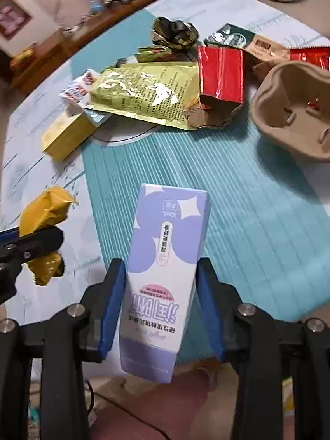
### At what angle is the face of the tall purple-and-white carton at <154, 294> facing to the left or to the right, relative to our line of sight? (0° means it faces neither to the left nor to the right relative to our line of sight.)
20° to the left

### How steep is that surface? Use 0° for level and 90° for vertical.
14°

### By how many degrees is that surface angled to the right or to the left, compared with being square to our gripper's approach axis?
20° to the left

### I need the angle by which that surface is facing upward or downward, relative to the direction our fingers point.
22° upward

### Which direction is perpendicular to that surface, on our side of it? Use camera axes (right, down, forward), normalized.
(-0.29, -0.05, -0.95)

